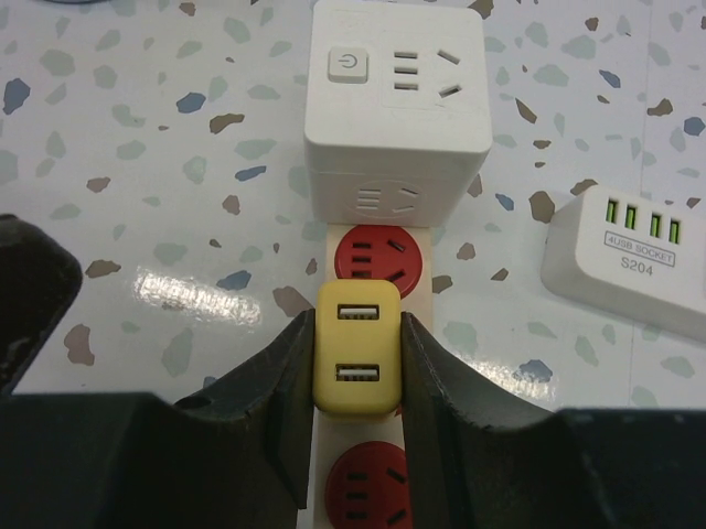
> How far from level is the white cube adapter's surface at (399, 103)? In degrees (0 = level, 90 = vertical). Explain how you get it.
Normal (right, down, forward): (0.05, -0.30, -0.95)
Up: (0.07, -0.31, -0.95)
Result: 1 degree
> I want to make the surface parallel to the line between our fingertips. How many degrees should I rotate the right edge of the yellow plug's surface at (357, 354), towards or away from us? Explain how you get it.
Normal (right, down, forward): (0.01, -0.32, -0.95)
Line between the fingertips: (1.00, 0.00, -0.02)
Result: Turn it towards us by 2 degrees
